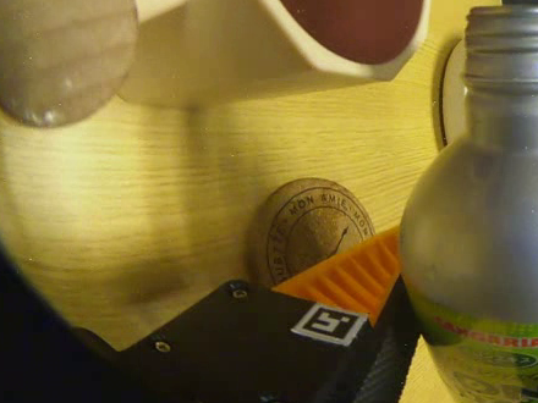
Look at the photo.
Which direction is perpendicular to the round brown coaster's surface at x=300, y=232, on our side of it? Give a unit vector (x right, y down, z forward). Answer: x=0.59, y=-0.03, z=-0.80
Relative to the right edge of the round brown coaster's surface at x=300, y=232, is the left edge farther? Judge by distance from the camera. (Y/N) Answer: N
